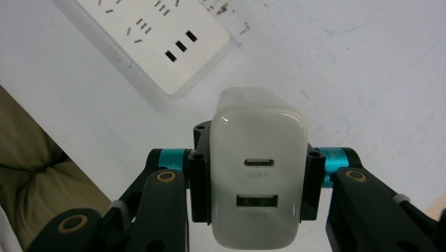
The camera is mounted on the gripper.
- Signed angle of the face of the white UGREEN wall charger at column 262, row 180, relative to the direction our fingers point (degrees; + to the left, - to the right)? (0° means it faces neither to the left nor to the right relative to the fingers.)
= 2
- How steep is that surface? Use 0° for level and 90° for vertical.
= 15°
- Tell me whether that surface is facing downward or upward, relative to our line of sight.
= downward
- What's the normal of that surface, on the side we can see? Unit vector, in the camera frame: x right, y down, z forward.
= x=-0.02, y=0.27, z=-0.96
